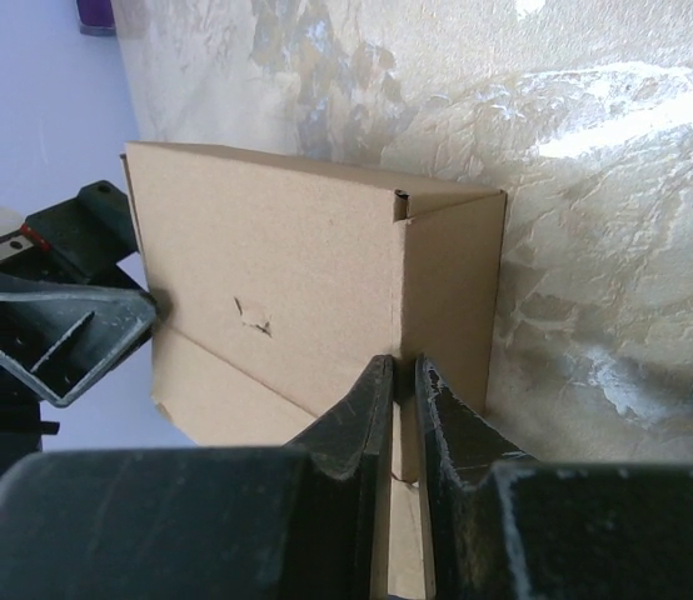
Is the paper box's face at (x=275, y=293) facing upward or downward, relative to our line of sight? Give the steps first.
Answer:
Normal (right, down, forward): x=-0.74, y=0.23, z=-0.63
Result: Downward
